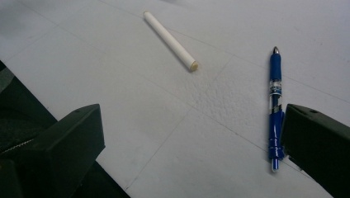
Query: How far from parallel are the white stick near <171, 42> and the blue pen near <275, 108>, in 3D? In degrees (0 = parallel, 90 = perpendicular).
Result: 45°.
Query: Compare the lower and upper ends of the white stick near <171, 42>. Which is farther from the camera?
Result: Upper.
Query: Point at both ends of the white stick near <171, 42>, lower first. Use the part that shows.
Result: <196, 69> and <144, 12>
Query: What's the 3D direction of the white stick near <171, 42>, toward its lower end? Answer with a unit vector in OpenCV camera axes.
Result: (0.49, 0.70, -0.52)
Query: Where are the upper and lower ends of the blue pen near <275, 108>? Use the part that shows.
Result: <275, 47> and <275, 171>
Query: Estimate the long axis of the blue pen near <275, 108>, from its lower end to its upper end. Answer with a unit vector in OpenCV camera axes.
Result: (0.24, -0.87, 0.43)
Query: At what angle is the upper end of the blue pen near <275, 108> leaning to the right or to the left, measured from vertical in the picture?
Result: 0°.
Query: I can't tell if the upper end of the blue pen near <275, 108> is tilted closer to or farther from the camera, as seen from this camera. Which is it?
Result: Farther.
